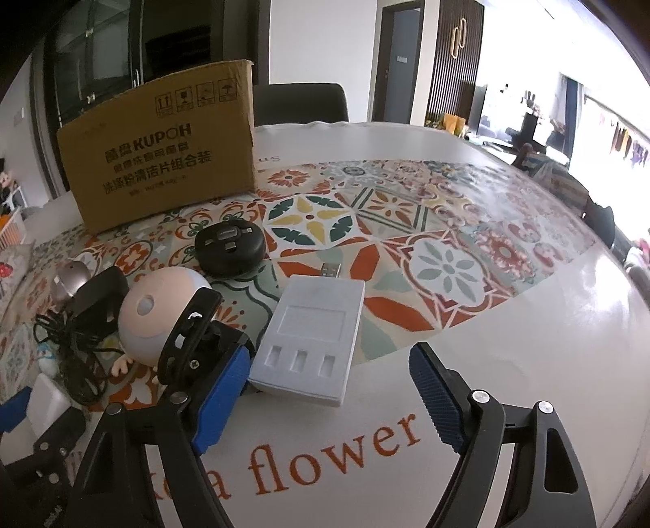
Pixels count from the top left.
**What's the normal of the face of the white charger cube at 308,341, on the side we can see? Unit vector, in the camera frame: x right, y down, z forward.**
x=-0.07, y=-0.74, z=-0.67

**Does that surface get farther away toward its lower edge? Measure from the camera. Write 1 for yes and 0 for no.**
0

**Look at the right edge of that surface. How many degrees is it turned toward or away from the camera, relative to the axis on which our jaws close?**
toward the camera by 3°

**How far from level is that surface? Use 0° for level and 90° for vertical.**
6°

